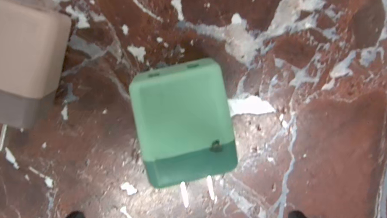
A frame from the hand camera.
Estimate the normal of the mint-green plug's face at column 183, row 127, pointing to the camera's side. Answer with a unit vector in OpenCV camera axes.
(0.06, 0.26, -0.96)
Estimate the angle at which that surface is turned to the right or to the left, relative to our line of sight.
Right by 1°.
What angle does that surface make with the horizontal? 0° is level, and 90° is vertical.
3°.
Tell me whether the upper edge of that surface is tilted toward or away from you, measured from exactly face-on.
Toward.
